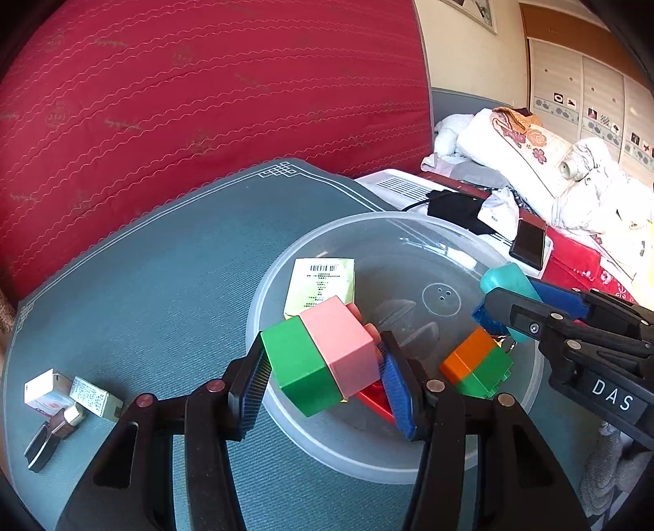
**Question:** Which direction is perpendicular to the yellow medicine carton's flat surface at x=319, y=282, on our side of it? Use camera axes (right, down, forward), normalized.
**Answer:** x=-0.09, y=-0.66, z=-0.74

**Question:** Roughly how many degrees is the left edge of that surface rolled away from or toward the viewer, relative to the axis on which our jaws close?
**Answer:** Away by 7 degrees.

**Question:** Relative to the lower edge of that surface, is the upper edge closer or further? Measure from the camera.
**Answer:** Further.

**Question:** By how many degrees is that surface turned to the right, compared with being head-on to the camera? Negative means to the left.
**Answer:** -8

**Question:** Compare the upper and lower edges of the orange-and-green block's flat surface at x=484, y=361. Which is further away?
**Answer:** Upper.

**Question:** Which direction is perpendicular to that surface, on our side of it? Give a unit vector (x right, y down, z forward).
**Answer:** x=-0.06, y=-0.65, z=-0.75

